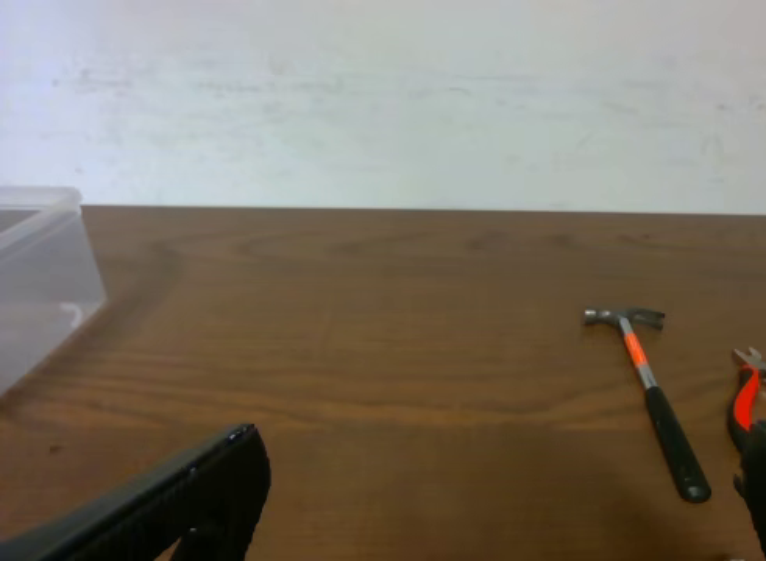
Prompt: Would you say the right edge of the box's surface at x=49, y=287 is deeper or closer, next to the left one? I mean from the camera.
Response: deeper

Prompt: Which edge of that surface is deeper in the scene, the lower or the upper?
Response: lower

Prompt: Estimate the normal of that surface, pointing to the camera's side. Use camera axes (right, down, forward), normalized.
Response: [0.98, 0.15, -0.14]

